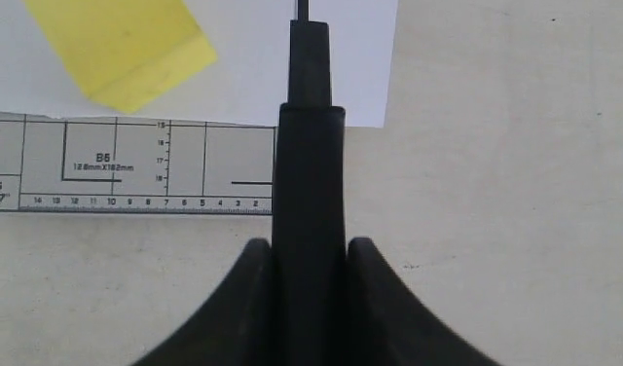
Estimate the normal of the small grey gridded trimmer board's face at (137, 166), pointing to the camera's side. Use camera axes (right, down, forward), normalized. (0.03, 0.02, -1.00)
